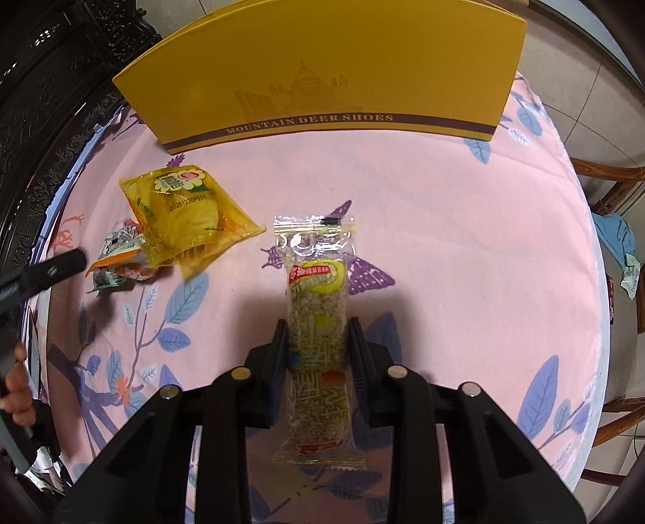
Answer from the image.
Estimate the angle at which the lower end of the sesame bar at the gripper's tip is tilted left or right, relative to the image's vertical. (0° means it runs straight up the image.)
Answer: right by 1°
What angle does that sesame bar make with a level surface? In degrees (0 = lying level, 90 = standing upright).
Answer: 1°
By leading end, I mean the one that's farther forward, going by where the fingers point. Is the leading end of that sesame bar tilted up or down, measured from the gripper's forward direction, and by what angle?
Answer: up by 53°
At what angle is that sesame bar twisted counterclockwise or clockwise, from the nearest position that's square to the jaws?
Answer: counterclockwise by 1°
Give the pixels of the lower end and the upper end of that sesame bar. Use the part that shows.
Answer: 318,470 and 315,214
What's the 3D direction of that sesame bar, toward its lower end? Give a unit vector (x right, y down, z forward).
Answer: [0.02, 0.92, -0.38]
